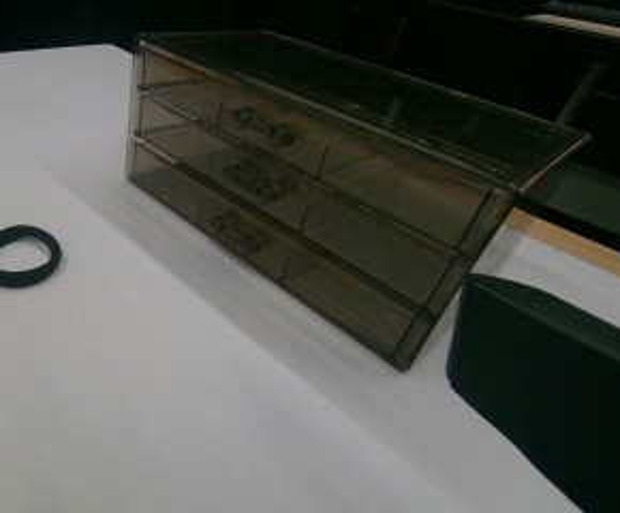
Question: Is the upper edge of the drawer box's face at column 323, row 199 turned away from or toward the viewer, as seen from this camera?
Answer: toward the viewer

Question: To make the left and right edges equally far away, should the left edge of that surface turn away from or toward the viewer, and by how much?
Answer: turn it 32 degrees toward the viewer

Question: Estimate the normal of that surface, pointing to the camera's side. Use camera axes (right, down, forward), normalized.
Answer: x=-0.54, y=0.29, z=-0.79

